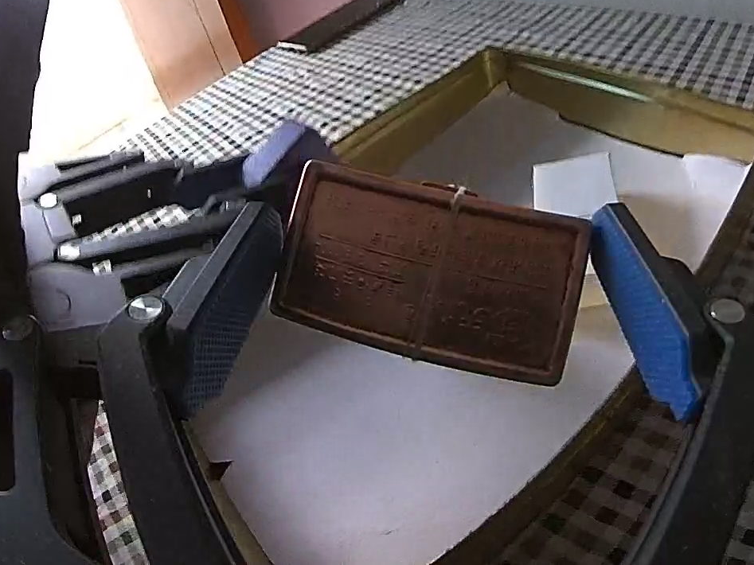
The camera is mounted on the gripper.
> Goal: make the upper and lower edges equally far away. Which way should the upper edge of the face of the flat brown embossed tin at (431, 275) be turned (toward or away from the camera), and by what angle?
turn it 6° toward the camera
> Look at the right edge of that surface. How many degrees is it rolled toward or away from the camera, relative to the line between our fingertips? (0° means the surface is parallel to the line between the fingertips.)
4° toward the camera
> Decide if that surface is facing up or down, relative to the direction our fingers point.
up
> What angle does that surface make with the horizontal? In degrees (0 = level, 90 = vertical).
35°
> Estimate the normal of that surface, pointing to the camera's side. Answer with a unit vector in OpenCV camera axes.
(-0.17, -0.08, -0.98)
